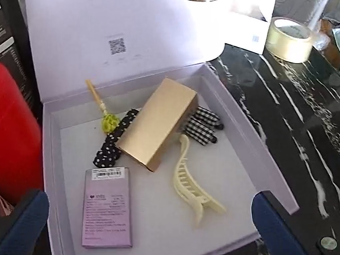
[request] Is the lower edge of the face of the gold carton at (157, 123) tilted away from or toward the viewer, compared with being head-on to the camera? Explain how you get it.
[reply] Normal (right, down, forward): [-0.16, -0.34, -0.93]
Result: Toward the viewer.
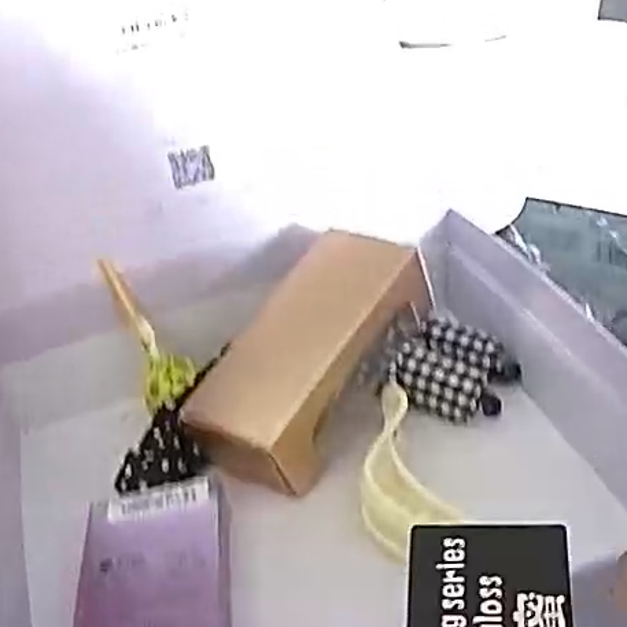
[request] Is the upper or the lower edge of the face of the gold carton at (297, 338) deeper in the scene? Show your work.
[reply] Normal (right, down, forward): [-0.29, -0.65, -0.70]
Result: The upper edge.
